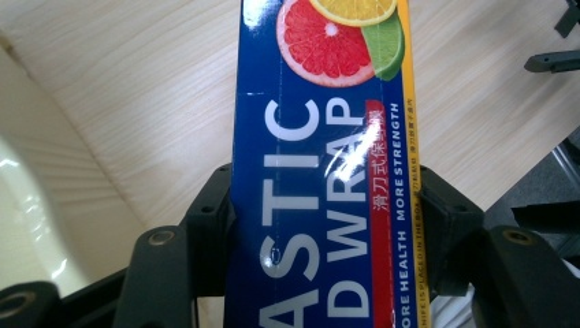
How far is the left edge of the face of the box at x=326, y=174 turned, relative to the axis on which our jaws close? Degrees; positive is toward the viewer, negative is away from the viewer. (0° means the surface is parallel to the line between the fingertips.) 2
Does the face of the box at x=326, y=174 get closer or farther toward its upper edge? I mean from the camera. farther
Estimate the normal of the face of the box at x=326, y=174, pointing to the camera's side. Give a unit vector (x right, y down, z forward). (0.03, -0.21, -0.98)
